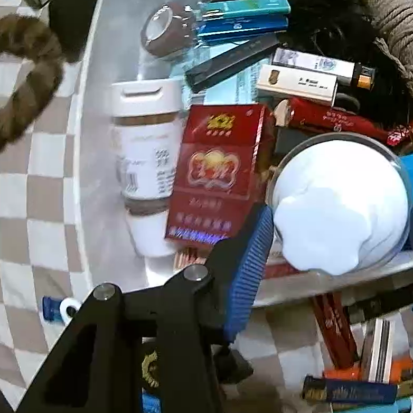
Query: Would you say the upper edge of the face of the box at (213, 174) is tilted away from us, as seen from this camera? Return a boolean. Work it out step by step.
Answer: Normal (right, down, forward): [-0.47, -0.12, -0.87]
Result: true
